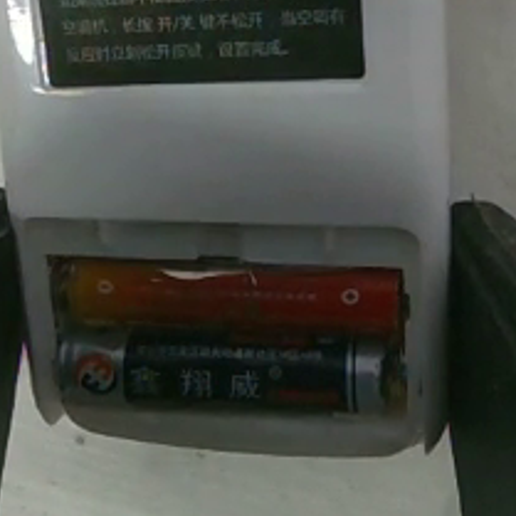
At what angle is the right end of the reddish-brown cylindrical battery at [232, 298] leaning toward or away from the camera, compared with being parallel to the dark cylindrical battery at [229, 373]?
toward by 2°
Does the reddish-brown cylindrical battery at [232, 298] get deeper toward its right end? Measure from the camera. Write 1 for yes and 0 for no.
0
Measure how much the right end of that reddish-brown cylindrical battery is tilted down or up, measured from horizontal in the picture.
down by 2°
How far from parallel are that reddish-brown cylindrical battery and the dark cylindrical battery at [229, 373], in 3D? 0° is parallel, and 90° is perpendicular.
2°
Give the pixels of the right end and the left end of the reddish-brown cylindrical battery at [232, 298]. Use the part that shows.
[403, 303] and [61, 293]
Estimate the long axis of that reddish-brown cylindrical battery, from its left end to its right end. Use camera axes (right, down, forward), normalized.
[0.98, 0.02, -0.18]
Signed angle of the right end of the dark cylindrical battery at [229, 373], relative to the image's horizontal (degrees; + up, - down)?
-2
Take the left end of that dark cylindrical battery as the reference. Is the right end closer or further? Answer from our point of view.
closer
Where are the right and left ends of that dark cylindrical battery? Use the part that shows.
[401, 379] and [57, 366]
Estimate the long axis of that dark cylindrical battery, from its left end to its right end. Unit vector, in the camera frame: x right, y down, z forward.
[0.99, 0.02, -0.13]
